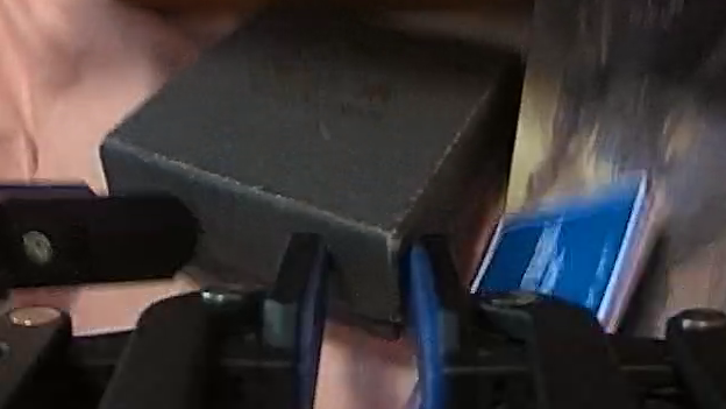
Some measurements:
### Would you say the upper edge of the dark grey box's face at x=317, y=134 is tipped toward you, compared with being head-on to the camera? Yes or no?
no

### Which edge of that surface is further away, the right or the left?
left

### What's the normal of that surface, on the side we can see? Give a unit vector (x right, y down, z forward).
[-0.08, -0.70, -0.71]

